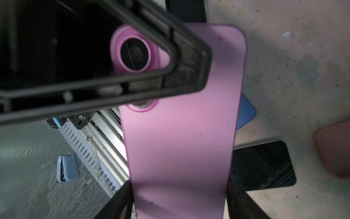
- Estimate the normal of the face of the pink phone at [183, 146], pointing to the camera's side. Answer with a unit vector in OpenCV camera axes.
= [-0.02, 0.24, -0.97]
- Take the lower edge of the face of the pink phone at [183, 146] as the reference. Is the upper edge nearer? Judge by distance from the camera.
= yes
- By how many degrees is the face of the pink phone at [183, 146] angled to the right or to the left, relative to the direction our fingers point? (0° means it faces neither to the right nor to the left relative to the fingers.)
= 0 degrees
